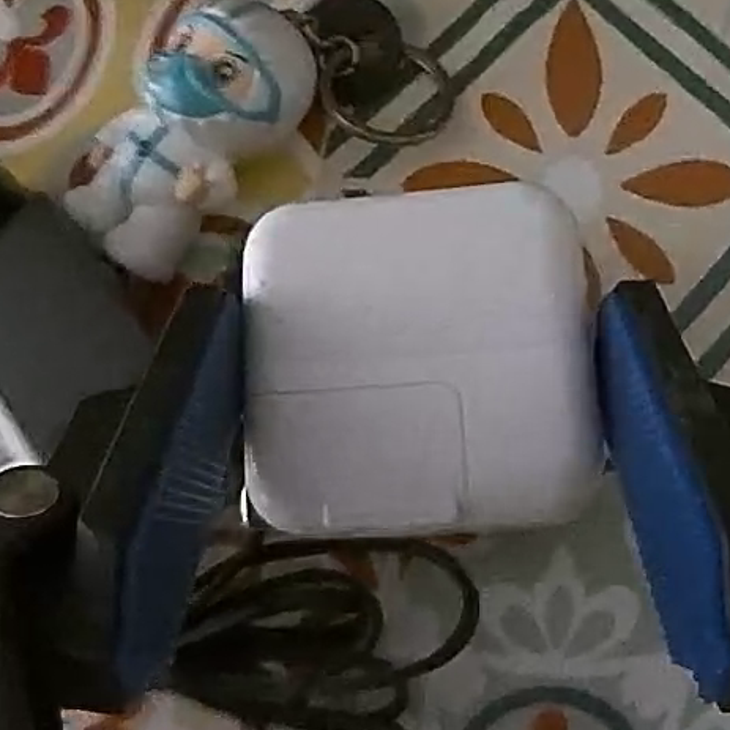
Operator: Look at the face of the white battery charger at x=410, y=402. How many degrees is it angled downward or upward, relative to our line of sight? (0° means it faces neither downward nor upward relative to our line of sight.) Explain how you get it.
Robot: Normal (right, down, forward): (-0.25, -0.08, -0.97)
Result: Upward by 2°.
